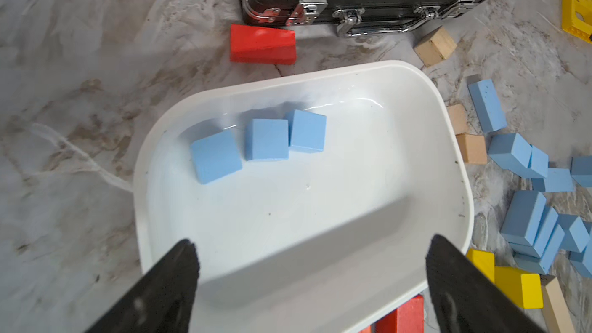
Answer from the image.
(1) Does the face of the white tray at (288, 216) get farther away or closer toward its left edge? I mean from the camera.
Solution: closer
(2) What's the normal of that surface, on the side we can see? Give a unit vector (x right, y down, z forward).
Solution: x=0.32, y=0.00, z=-0.95
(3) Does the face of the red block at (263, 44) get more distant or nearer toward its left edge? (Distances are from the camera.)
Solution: nearer
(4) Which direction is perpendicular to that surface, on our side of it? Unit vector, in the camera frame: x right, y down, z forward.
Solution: x=0.32, y=0.05, z=-0.94
